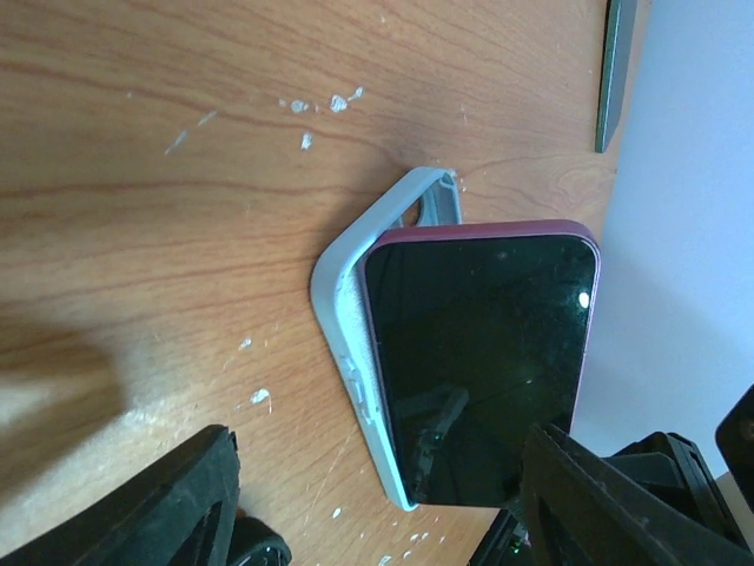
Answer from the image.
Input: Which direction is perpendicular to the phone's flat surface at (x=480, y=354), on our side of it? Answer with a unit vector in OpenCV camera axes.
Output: x=-0.10, y=0.56, z=-0.82
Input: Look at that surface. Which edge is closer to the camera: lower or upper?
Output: The upper edge.
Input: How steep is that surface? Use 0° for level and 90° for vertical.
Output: 62°.
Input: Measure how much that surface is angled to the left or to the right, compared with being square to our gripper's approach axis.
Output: 5° to the left.
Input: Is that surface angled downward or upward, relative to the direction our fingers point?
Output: Downward.
